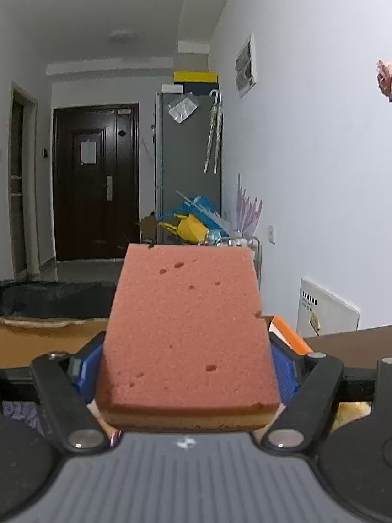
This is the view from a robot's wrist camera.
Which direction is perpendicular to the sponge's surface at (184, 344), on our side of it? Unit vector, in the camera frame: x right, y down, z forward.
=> (0.03, -0.79, -0.61)
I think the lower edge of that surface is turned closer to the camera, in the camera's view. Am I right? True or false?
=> True
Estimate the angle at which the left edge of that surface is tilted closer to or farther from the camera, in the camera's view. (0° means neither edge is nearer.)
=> 1° closer to the camera
